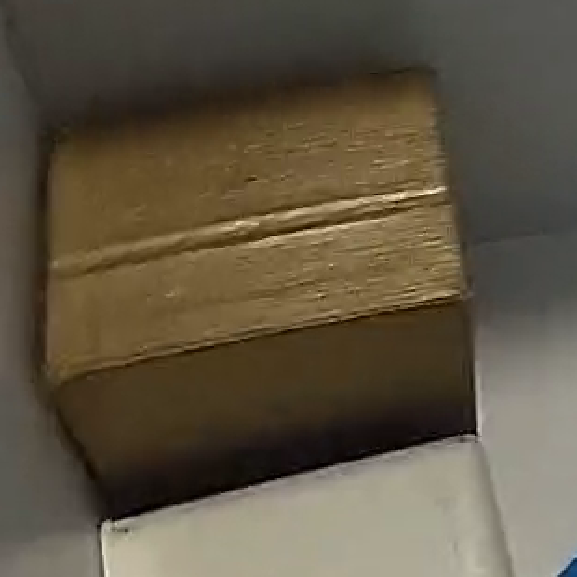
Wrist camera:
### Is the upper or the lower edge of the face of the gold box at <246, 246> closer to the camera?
Lower

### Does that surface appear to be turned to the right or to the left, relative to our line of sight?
Left

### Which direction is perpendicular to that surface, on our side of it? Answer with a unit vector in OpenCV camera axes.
[-0.11, -0.53, -0.84]

